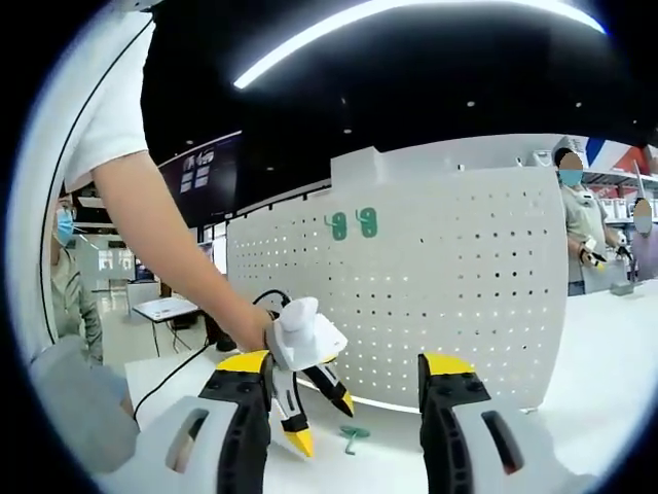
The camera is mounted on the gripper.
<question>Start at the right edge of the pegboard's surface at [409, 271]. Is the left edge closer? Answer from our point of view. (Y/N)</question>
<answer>N</answer>
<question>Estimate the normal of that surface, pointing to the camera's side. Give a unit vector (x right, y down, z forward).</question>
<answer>(-0.56, -0.02, -0.82)</answer>
